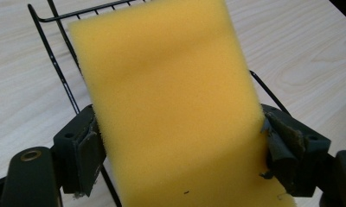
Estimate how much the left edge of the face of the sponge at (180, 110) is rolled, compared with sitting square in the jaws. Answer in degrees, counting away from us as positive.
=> -5
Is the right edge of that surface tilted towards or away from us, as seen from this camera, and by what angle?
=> 10° away
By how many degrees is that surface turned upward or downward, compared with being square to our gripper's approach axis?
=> 22° up
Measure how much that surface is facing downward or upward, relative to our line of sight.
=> 3° up
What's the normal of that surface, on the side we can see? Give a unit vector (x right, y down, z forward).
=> [0.14, -0.08, -0.99]
